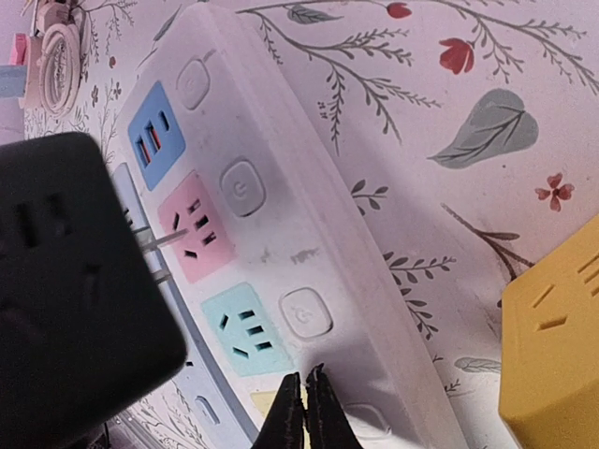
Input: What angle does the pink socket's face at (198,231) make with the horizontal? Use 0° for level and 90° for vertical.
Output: 1 deg.
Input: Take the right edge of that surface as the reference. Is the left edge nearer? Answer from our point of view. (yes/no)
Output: No.
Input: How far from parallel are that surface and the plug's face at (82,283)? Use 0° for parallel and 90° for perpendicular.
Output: 88 deg.
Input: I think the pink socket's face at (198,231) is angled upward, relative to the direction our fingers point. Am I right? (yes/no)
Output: Yes.
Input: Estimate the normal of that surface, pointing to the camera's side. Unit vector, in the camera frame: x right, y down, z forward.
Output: x=-0.55, y=0.22, z=-0.81
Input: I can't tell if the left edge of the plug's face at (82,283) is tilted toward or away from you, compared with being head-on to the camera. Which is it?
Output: Toward.
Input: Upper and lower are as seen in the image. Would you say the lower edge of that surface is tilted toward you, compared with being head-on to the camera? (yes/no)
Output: Yes.
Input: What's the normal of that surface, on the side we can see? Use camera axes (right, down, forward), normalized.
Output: x=0.70, y=-0.37, z=-0.62
